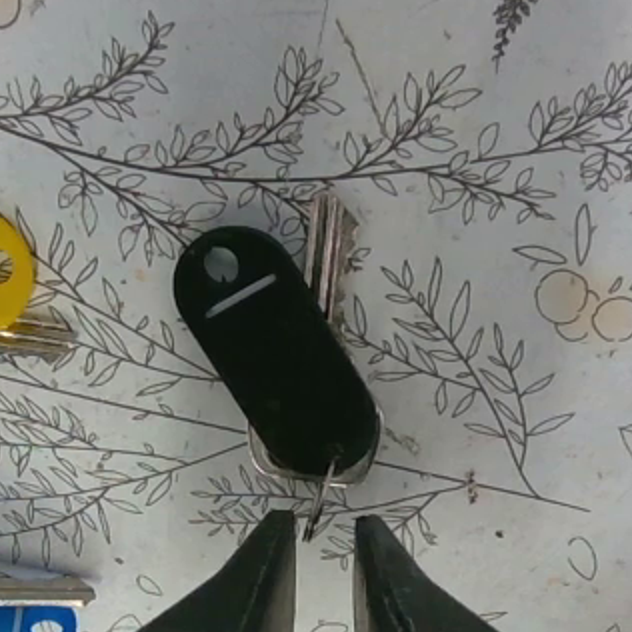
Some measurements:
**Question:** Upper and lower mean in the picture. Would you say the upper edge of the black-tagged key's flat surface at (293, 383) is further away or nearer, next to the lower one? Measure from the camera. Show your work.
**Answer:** Normal (right, down, forward): [-0.10, 0.27, -0.96]
Result: Nearer.

